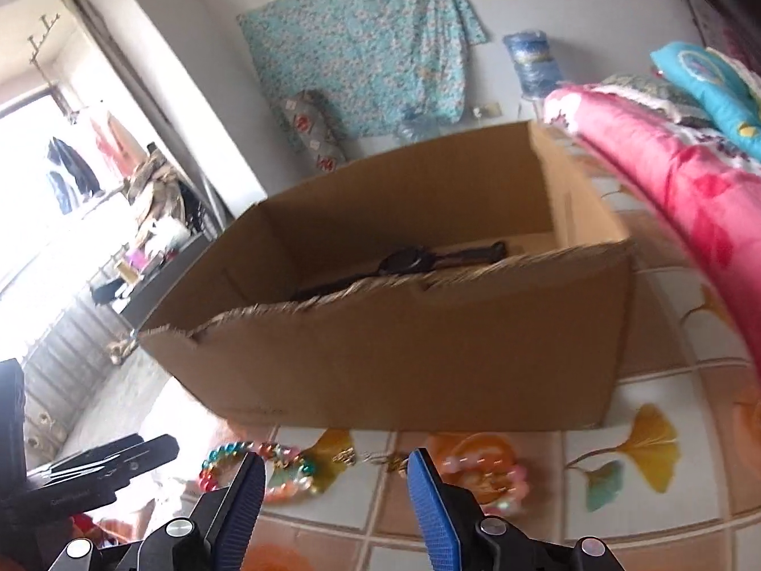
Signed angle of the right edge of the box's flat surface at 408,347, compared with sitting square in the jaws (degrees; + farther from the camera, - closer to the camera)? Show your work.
Normal (right, down, forward): [-0.21, 0.66, -0.72]
Line between the fingertips: [0.99, 0.02, 0.12]
Result: -17
